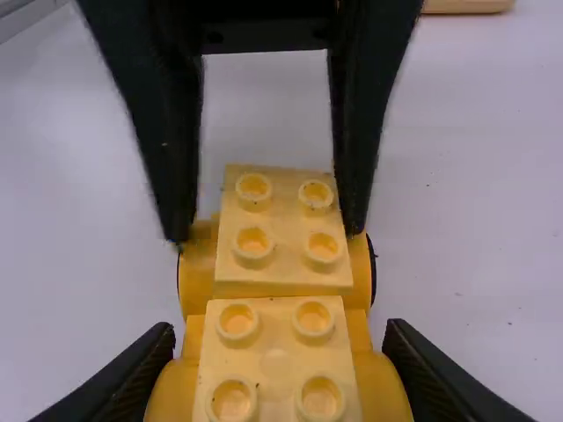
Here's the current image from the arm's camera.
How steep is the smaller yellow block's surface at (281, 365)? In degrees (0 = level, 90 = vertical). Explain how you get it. Normal (right, down, forward): x=0.00, y=-0.72, z=-0.69
Up: x=-0.03, y=-0.70, z=-0.72
Result: 2°
